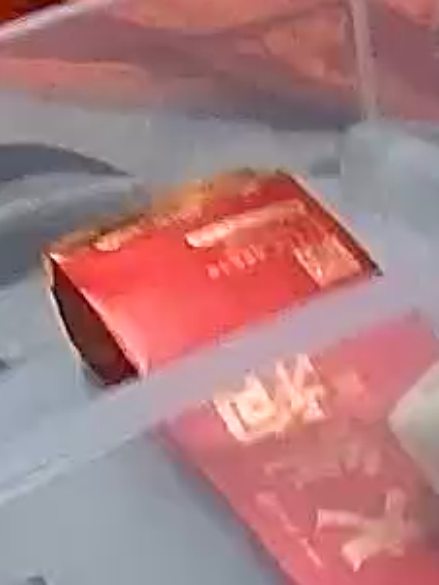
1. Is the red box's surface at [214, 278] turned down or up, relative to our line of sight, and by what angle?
up by 44°
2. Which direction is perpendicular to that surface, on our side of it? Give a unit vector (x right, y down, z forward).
x=-0.02, y=-0.68, z=-0.73
